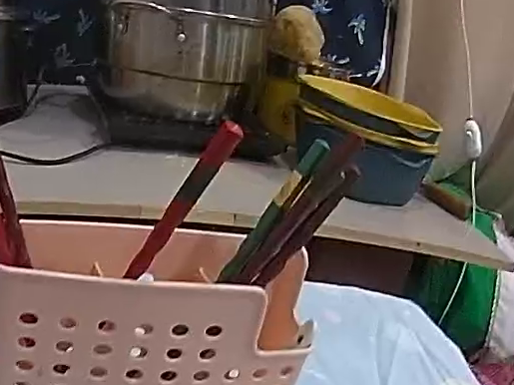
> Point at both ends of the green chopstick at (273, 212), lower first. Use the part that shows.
(221, 284) and (323, 140)
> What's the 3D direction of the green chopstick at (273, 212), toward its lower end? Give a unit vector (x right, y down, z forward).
[-0.57, 0.80, 0.17]
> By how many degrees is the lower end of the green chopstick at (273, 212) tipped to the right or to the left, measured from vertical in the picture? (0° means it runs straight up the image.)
left by 35°
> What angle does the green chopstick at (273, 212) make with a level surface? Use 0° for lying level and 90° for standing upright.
67°
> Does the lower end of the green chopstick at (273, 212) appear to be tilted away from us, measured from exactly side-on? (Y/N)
Y
